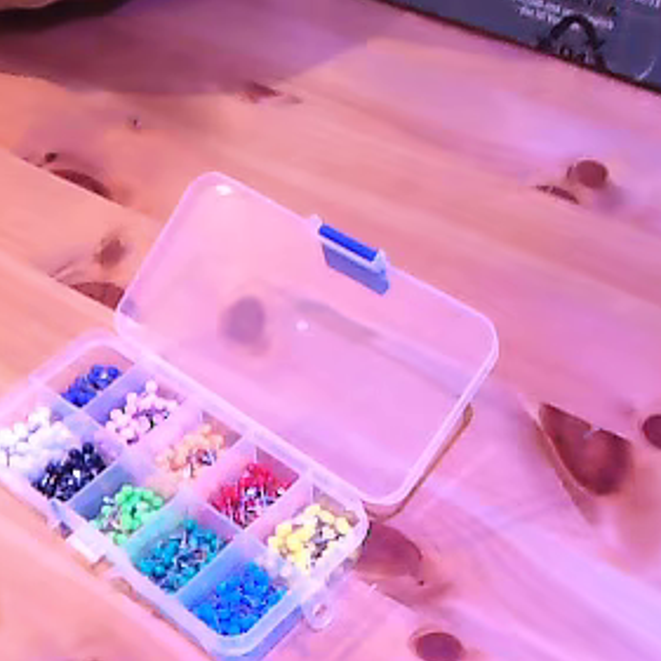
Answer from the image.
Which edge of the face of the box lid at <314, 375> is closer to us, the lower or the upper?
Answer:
lower
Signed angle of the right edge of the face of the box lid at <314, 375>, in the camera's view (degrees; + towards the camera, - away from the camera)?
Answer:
3
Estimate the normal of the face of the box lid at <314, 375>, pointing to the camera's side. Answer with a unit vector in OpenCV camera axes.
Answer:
x=-0.03, y=-0.70, z=-0.71
